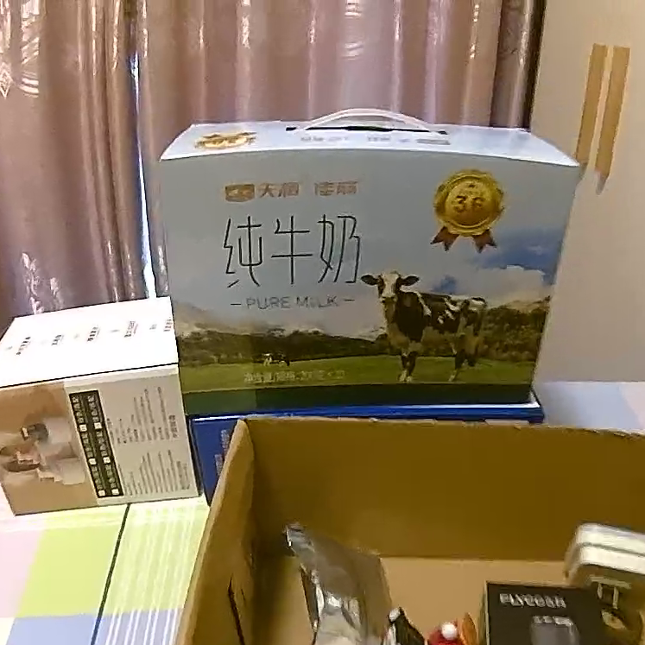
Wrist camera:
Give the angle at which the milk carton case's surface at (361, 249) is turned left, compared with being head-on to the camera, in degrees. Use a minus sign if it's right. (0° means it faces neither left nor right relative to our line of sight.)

-5

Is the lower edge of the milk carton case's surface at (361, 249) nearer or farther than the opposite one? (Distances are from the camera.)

farther

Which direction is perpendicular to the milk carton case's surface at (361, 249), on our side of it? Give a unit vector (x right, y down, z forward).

x=0.03, y=0.43, z=-0.90

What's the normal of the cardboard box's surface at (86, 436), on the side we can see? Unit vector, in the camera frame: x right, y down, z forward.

x=0.08, y=0.43, z=-0.90

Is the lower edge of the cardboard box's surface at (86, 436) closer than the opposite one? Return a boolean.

false

